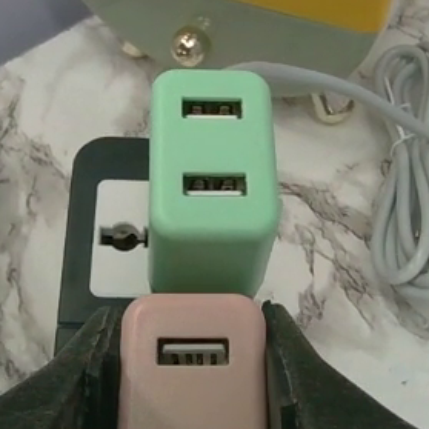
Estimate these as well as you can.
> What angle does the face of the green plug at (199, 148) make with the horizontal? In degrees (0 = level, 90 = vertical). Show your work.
Normal (right, down, forward): (-0.01, -0.47, -0.88)
Up: (-0.17, -0.54, -0.82)
Result: 11 degrees
